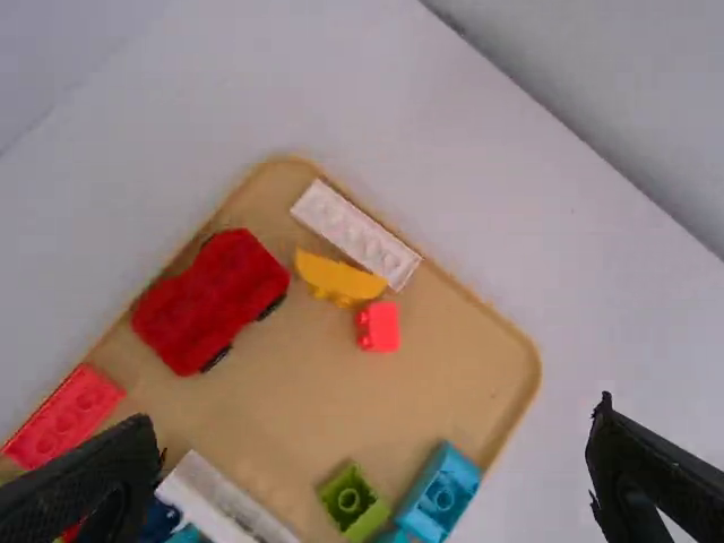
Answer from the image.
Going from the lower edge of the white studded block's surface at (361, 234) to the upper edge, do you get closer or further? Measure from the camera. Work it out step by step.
Normal (right, down, forward): [0.13, -0.11, -0.99]
Result: Further.

